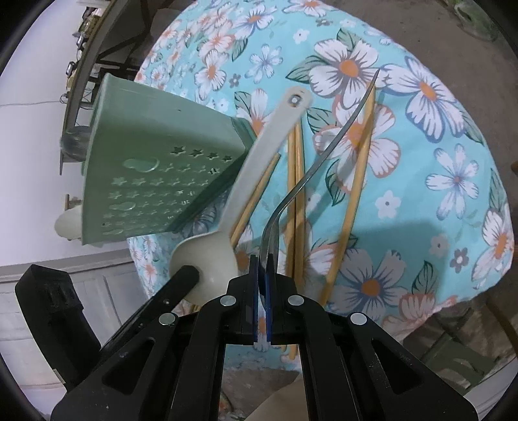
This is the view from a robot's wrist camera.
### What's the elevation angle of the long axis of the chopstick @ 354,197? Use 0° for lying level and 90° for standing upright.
1°

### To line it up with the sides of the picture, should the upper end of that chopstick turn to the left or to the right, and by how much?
turn it 13° left

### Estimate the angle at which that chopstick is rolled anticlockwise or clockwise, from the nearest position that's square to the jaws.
11° clockwise

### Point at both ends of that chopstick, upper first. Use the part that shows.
371,87 and 320,305

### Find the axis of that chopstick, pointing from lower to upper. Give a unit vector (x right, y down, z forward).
x=0.19, y=-0.96, z=-0.19

